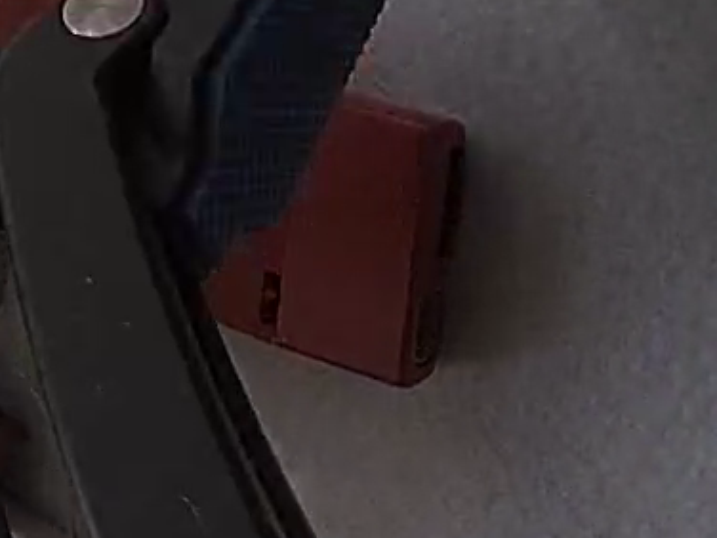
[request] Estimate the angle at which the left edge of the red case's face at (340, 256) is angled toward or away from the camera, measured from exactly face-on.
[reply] 27 degrees away from the camera
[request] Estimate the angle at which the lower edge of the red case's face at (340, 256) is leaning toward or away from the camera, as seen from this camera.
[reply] 11 degrees away from the camera
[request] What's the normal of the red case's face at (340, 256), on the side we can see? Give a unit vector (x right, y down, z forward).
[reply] [-0.43, 0.18, -0.88]
